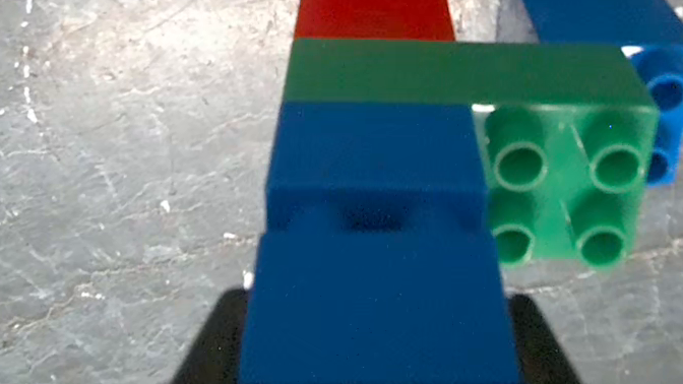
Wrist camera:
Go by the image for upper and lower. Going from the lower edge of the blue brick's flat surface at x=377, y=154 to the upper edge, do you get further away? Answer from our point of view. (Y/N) Y
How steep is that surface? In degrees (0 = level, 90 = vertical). 89°.
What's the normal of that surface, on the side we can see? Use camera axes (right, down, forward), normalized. [-0.02, -0.74, -0.67]
